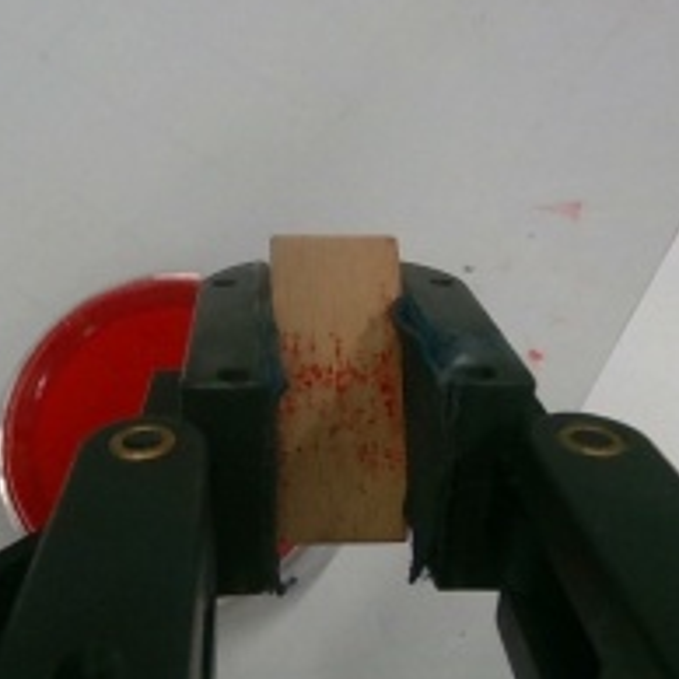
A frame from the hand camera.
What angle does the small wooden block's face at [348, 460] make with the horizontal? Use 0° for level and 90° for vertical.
11°.
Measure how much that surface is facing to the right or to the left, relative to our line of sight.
To the right by 6°.
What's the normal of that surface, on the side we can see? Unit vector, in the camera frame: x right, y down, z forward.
(0.10, -0.15, -0.98)
